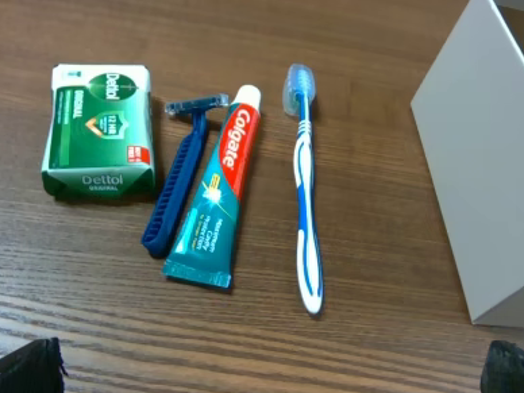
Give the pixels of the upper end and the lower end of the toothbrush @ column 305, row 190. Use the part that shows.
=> column 298, row 63 and column 311, row 315
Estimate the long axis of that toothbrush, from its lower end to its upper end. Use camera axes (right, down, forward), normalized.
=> x=0.01, y=-0.83, z=0.56
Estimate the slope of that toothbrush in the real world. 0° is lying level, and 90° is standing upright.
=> 3 deg.
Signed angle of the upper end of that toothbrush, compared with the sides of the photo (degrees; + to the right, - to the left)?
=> -3
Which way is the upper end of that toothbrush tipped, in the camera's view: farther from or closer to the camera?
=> Farther from the camera.
